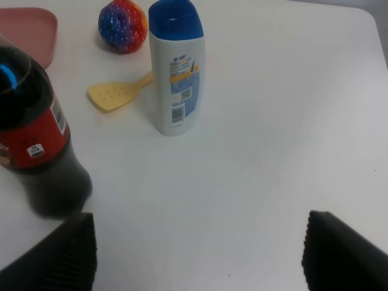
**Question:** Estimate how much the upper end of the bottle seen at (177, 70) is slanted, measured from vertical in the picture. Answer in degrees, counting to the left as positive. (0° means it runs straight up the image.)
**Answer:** 1

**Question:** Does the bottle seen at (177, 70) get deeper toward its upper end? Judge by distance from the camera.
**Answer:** No.

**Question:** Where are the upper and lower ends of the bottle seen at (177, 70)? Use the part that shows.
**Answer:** (176, 0) and (179, 134)

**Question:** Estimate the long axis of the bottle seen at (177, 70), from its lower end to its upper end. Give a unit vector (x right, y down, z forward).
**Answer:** x=0.02, y=-0.60, z=-0.80

